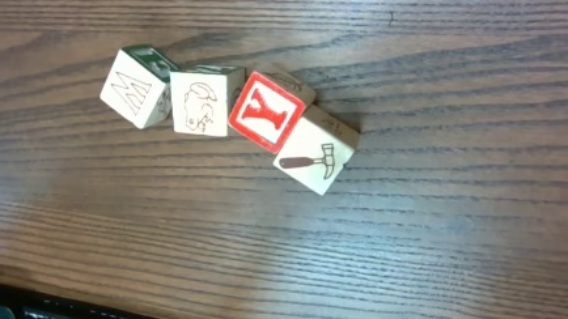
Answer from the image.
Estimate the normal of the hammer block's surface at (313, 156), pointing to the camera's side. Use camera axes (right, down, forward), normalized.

(-0.24, 0.28, -0.93)

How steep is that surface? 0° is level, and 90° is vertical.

1°

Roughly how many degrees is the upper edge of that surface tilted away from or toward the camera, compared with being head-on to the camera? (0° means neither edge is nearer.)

16° toward

